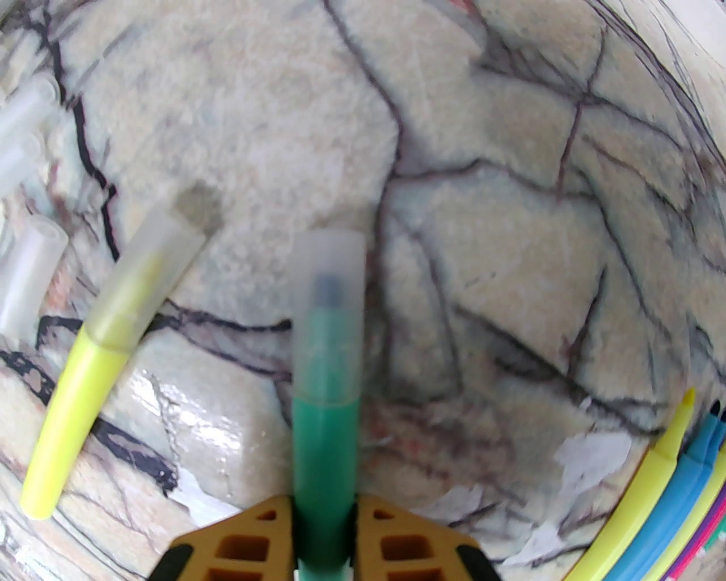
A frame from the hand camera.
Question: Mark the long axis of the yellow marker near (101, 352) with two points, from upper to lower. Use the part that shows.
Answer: (203, 191) and (33, 519)

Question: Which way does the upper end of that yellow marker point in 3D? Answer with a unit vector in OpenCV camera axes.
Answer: x=0.61, y=-0.79, z=0.02

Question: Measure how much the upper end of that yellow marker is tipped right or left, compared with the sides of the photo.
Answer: 27 degrees right

